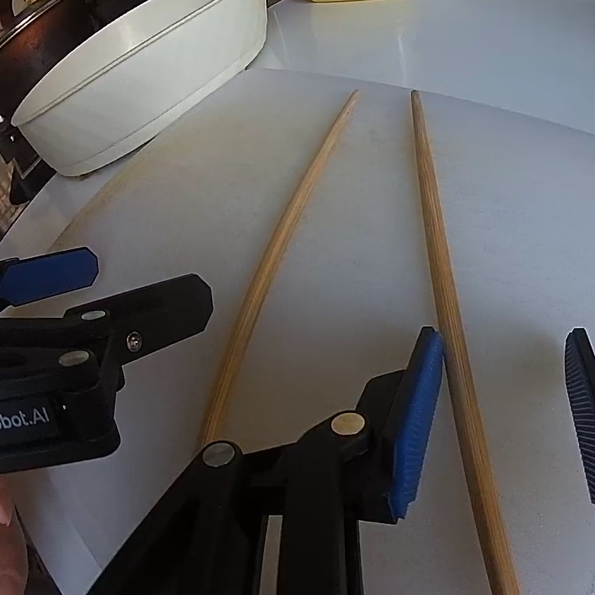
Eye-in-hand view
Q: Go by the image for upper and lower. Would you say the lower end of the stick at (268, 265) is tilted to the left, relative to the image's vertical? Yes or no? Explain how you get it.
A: Ends: lower (204, 449); upper (359, 91)
Result: yes
